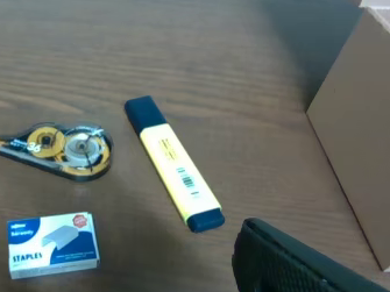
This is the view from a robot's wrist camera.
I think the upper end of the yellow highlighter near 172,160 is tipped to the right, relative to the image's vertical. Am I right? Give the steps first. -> Ends: upper 136,95; lower 211,230
Result: no
